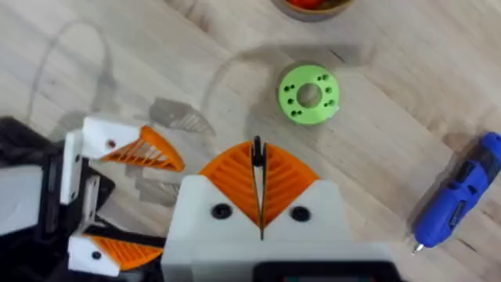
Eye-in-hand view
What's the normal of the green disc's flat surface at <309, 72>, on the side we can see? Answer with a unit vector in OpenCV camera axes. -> x=-0.02, y=0.24, z=-0.97
